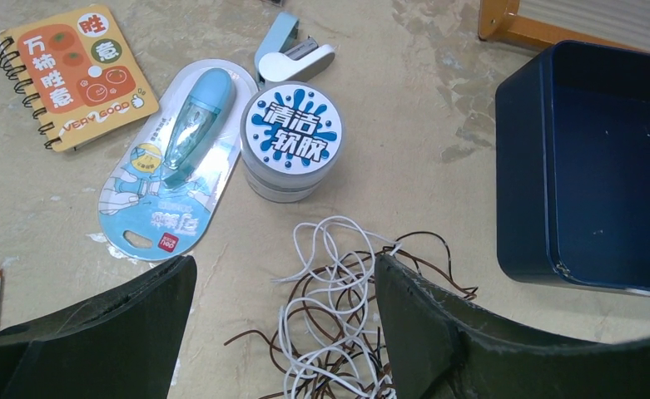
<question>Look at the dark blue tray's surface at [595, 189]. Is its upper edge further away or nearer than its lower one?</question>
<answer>Further away</answer>
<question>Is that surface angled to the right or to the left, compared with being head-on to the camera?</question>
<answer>Right</answer>
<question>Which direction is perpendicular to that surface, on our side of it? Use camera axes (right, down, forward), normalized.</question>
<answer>(0.19, -0.20, -0.96)</answer>
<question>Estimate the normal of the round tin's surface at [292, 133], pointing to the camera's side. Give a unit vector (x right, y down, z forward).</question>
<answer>(0.18, -0.20, -0.96)</answer>
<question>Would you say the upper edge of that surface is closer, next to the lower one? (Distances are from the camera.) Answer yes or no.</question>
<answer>No</answer>
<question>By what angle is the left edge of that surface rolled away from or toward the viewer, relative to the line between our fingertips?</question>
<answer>6 degrees toward</answer>
